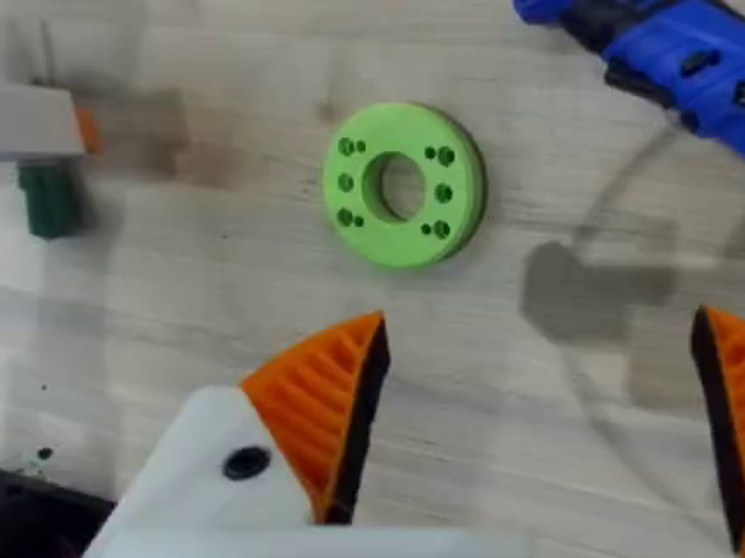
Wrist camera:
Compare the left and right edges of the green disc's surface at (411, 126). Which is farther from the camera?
The left edge.

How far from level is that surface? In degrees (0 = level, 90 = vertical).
1 degree.

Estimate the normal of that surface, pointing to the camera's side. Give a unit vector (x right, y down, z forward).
x=-0.49, y=0.16, z=-0.86

